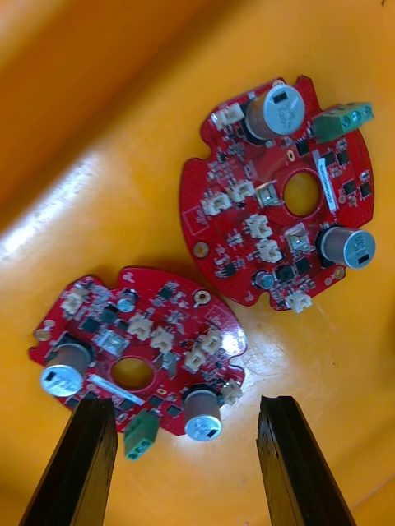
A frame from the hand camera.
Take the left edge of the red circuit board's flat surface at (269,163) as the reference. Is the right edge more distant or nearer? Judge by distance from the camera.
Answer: More distant
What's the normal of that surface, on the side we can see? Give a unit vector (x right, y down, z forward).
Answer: [0.31, 0.23, -0.92]
